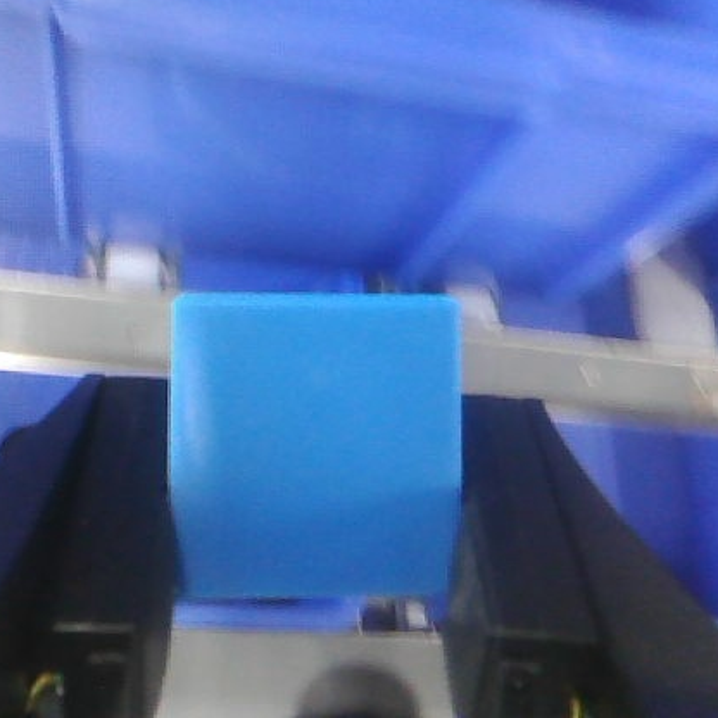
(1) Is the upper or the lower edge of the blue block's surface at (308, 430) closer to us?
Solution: upper
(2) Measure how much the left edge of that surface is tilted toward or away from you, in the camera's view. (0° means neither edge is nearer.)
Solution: toward by 5 degrees
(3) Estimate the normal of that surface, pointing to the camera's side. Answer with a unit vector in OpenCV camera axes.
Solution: (0.15, 0.14, -0.98)
